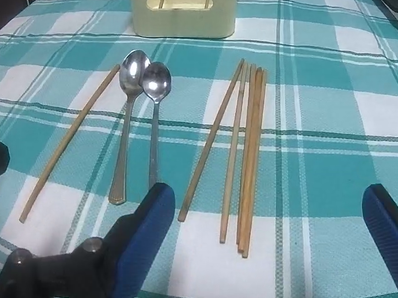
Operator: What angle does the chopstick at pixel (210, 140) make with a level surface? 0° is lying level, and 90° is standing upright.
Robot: 0 degrees.
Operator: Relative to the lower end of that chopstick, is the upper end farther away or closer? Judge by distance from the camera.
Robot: Farther away.
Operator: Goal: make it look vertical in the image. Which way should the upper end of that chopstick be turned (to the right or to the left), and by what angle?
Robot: Turn it left by 21 degrees.
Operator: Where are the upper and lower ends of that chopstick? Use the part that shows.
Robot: (243, 59) and (179, 221)
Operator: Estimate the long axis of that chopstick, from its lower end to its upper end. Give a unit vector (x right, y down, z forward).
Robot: x=0.31, y=-0.76, z=0.57
